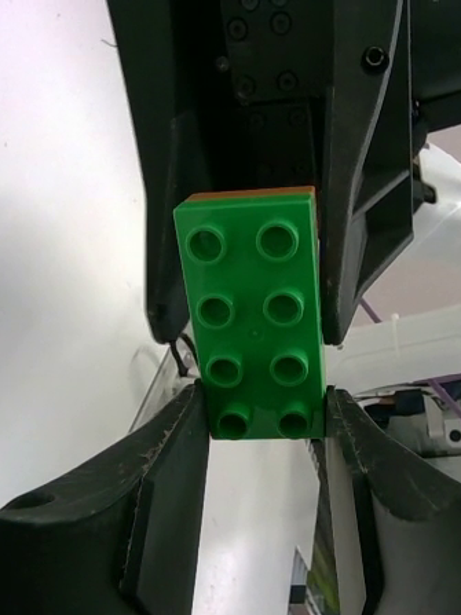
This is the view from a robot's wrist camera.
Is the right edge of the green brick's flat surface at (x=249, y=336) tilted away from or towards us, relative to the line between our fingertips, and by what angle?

2° towards

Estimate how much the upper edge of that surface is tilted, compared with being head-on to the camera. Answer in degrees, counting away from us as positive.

-21

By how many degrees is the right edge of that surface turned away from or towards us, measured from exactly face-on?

7° towards

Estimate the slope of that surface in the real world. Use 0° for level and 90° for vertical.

81°

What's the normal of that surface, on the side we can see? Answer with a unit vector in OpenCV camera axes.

[-0.14, 0.30, -0.94]

